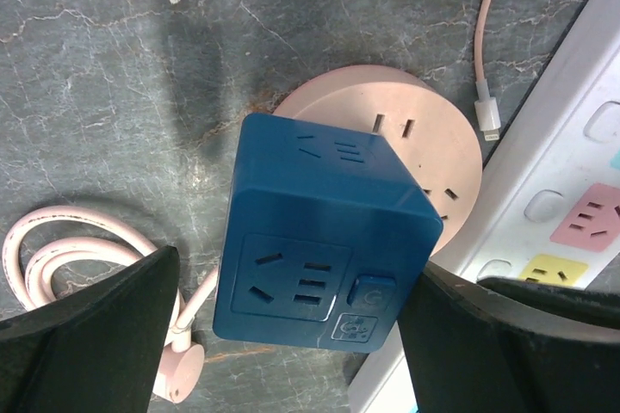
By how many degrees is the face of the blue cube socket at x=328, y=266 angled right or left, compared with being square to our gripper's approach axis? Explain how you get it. Normal (right, down, forward): [0.10, 0.51, -0.85]
Fingers: [-0.05, -0.77, 0.64]
Result: right by 3°
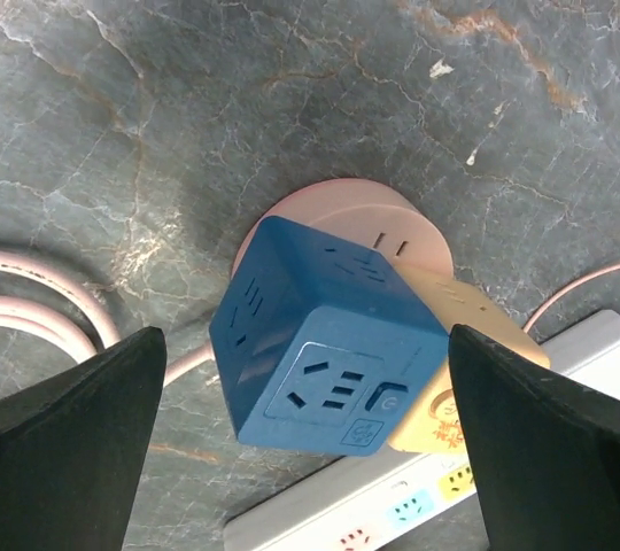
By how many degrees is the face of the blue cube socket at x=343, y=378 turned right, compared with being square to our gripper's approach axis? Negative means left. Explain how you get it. Normal (right, down, forward): [0.31, 0.51, -0.80]
Fingers: [-0.01, -0.77, 0.64]
Result: 18
